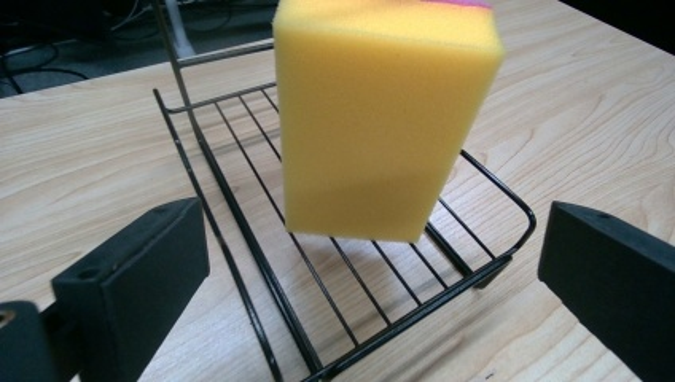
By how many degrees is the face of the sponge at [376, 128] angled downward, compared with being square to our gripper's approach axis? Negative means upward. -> 32
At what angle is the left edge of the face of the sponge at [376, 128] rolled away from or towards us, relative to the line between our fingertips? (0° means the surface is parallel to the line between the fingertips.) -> Away by 3 degrees.
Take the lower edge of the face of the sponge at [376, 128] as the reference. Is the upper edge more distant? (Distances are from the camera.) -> No.
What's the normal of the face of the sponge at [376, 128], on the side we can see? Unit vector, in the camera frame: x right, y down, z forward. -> [-0.05, 0.76, -0.64]
